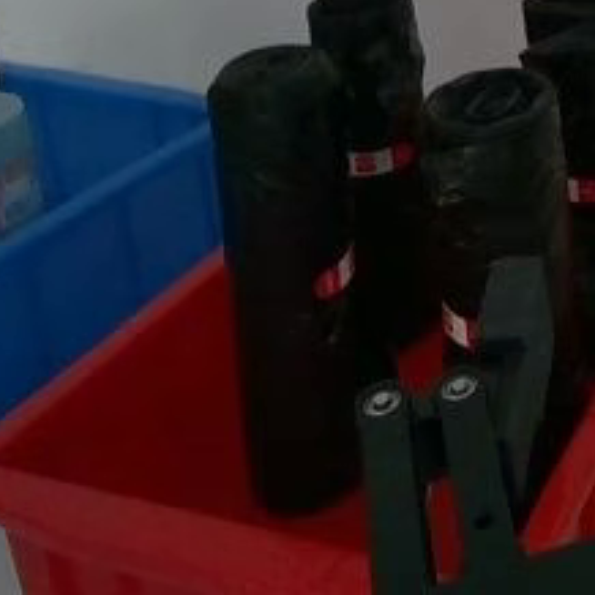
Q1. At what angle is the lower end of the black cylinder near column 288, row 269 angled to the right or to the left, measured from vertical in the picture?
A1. right by 5°

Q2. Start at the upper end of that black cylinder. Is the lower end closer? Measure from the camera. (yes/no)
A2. no

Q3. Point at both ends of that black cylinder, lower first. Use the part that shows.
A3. column 311, row 511 and column 268, row 48

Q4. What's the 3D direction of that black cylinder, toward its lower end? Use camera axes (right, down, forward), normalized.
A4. x=0.12, y=0.82, z=0.55

